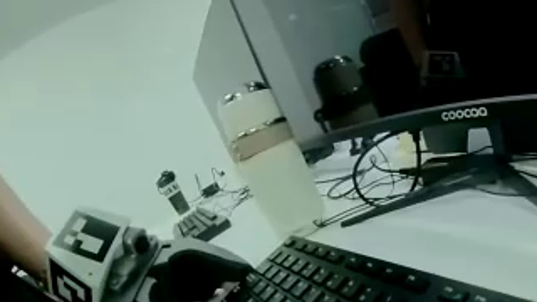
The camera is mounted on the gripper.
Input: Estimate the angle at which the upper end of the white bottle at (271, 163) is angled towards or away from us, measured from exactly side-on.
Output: 5° towards.
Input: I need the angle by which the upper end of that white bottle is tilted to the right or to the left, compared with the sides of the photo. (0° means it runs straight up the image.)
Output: 25° left.
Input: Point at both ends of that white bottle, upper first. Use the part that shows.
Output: (237, 87) and (304, 232)
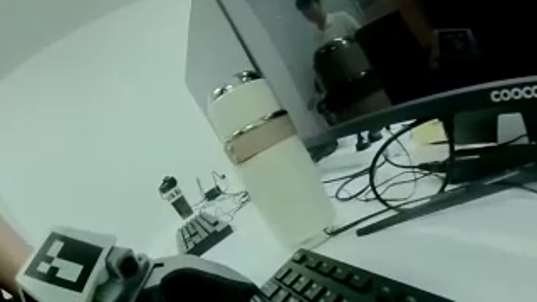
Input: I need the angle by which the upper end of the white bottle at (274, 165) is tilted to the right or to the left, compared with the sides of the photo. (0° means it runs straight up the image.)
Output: 27° left.
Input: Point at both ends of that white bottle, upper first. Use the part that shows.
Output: (229, 79) and (315, 245)
